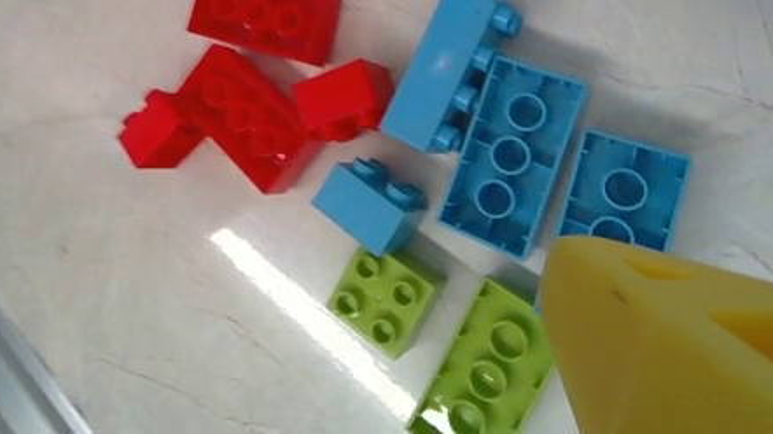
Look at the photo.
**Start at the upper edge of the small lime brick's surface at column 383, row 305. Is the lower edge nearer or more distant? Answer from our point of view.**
More distant.

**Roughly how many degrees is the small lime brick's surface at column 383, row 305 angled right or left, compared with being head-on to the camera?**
Left by 18 deg.

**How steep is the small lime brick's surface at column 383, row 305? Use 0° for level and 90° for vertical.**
1 deg.

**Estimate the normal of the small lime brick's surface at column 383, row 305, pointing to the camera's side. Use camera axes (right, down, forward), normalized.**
x=-0.30, y=0.08, z=-0.95

